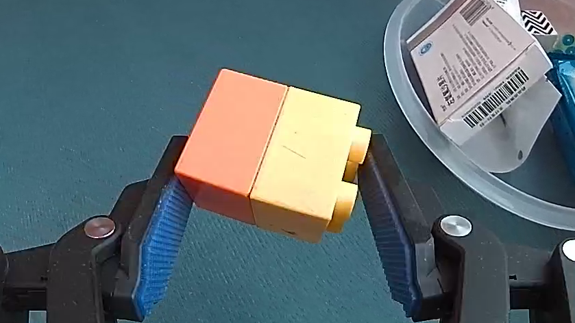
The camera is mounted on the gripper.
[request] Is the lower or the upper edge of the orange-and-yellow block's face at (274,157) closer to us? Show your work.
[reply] Normal (right, down, forward): [0.04, -0.36, -0.93]
Result: Lower.
